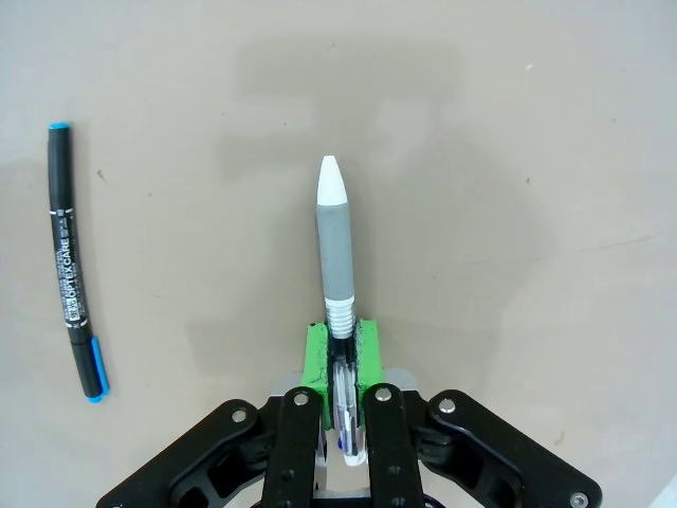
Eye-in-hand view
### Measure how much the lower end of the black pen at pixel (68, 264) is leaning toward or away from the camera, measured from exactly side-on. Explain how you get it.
Ends: lower (99, 401); upper (59, 122)
Axis, upper to lower (right, down, forward): [-0.08, 0.95, 0.31]
Result: away from the camera by 20 degrees

